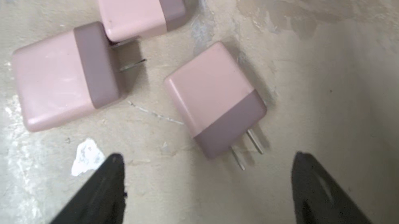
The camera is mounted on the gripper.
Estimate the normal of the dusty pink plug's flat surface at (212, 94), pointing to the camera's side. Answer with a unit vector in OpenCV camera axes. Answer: x=0.03, y=-0.05, z=-1.00
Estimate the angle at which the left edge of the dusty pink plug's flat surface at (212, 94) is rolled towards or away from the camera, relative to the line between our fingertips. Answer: Towards the camera by 4°
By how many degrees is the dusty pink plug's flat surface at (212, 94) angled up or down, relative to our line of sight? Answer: Up by 6°
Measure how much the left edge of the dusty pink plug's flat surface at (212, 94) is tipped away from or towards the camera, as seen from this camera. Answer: Towards the camera by 4°
